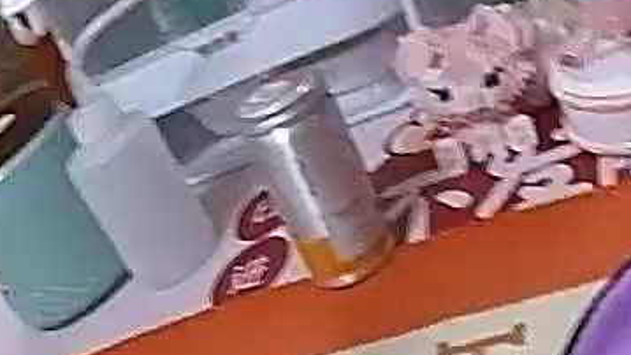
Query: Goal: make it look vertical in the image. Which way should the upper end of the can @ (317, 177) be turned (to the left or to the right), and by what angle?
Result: turn it right by 25°
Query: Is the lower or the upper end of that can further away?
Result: lower
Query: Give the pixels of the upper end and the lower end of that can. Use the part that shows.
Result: (272, 77) and (365, 277)
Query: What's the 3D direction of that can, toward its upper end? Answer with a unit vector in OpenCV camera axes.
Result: [-0.43, -0.84, -0.33]
